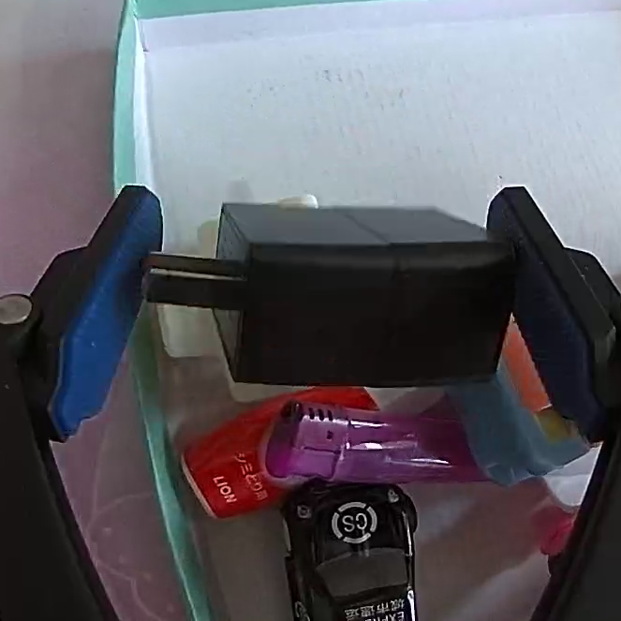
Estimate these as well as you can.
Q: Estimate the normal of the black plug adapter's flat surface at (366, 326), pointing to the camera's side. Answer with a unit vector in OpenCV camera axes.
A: (0.07, 0.55, -0.83)
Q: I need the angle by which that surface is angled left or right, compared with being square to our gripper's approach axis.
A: right by 4°
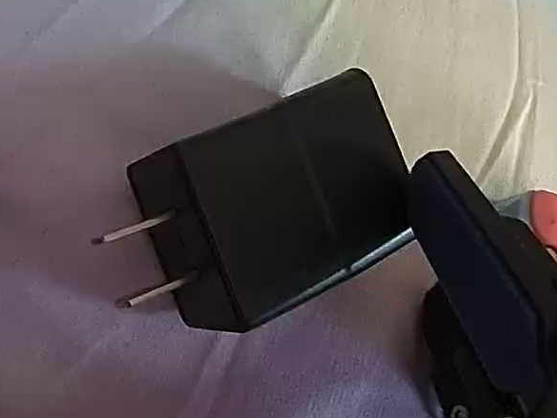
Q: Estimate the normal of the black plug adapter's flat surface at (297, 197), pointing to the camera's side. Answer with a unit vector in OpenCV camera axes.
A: (0.37, -0.12, -0.92)
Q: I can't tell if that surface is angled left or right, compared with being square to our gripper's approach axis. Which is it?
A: right
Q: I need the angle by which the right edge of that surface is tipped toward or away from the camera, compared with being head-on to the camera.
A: away from the camera by 24°
